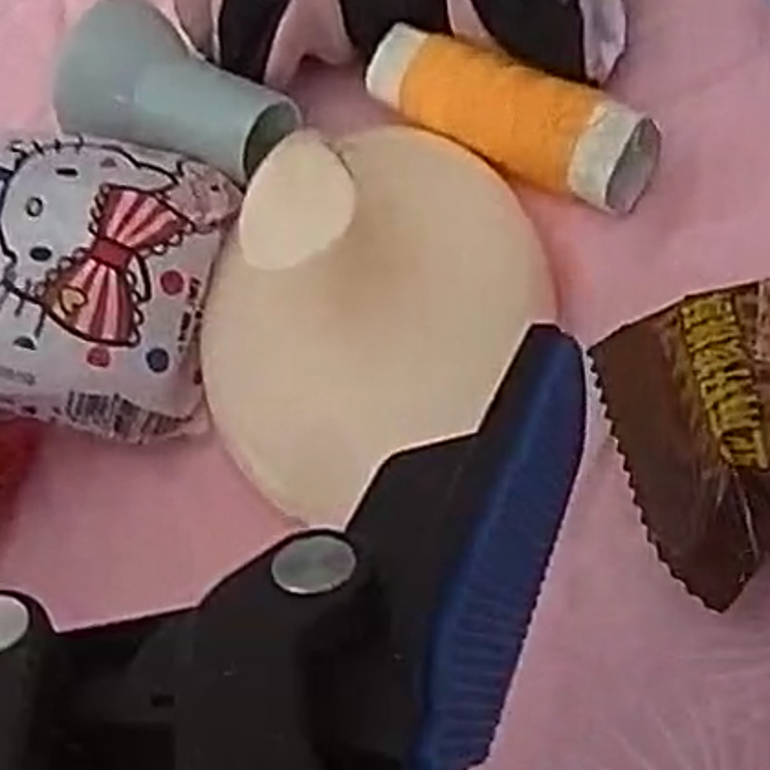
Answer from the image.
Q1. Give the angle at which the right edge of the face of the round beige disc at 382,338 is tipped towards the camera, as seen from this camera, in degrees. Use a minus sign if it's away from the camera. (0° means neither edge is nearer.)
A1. 19

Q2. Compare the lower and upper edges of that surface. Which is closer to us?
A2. lower

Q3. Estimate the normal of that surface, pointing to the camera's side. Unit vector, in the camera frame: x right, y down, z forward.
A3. [-0.30, -0.33, -0.89]

